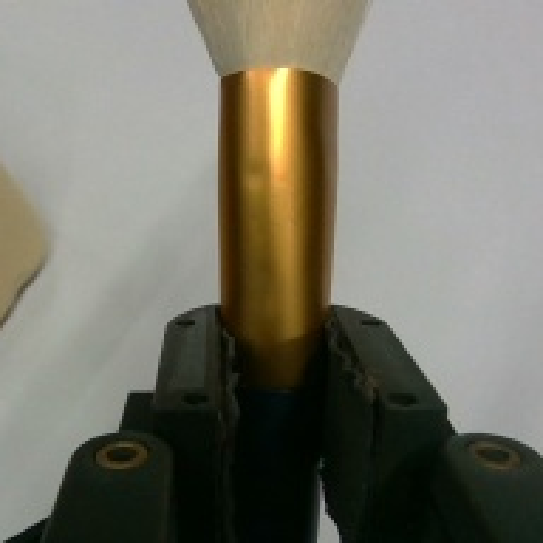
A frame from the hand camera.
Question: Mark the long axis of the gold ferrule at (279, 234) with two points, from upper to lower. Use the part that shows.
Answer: (279, 67) and (280, 388)

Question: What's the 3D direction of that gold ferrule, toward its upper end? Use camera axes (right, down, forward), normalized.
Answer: (-0.01, -0.99, -0.16)

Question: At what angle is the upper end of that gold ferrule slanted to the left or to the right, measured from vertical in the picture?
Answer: 0 degrees

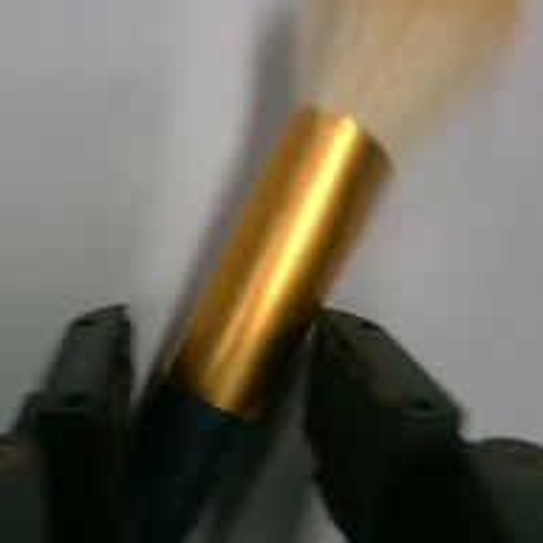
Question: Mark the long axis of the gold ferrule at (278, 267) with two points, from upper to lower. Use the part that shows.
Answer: (352, 118) and (210, 404)

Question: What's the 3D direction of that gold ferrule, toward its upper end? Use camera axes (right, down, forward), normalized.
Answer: (0.43, -0.89, 0.14)

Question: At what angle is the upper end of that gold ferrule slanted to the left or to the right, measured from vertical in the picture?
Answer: 26 degrees right

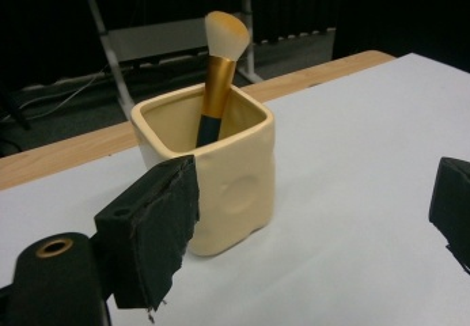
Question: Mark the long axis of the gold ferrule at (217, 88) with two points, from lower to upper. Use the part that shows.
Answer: (211, 117) and (222, 57)

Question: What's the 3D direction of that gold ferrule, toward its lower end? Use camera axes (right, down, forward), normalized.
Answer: (-0.20, 0.94, 0.26)

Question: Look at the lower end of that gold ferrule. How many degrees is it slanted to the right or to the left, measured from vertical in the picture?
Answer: 11 degrees left

